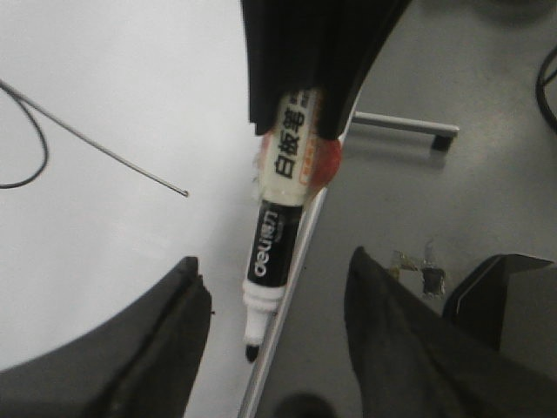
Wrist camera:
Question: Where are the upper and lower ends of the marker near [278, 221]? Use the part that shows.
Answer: [306, 88] and [249, 361]

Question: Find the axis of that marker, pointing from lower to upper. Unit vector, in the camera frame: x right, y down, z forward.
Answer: [0.20, -0.95, -0.23]

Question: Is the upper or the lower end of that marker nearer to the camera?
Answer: The upper end

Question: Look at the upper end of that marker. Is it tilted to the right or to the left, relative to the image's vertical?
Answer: Right

